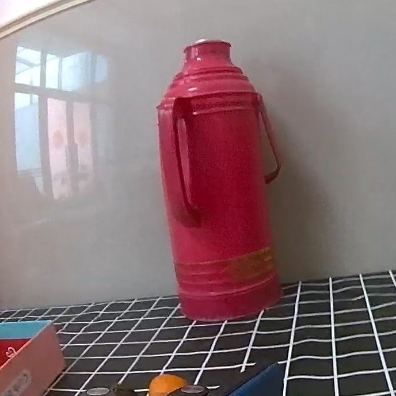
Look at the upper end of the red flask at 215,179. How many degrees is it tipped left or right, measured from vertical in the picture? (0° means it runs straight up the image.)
3 deg left
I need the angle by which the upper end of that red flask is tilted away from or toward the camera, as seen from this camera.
2 deg toward
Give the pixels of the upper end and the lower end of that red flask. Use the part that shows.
216,39 and 230,318
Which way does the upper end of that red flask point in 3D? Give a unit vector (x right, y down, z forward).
[-0.09, -0.99, -0.07]
